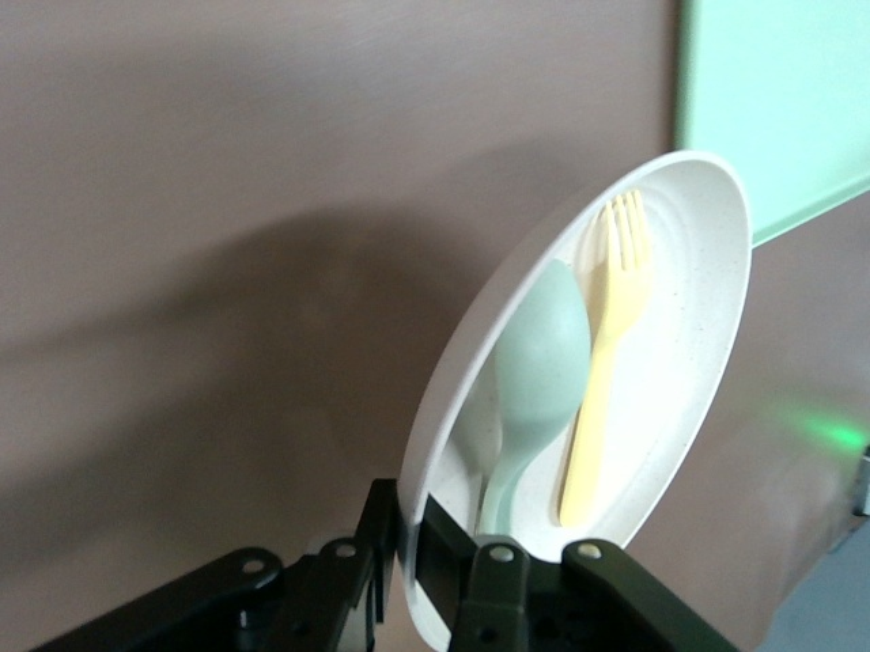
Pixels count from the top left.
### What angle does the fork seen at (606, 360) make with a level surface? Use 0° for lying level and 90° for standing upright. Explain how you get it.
Ends: upper (644, 191); lower (568, 527)
Axis, lower to upper (right, down, forward): [0.06, -0.91, -0.41]
Up: [0.54, 0.29, -0.79]
Result: 6°.

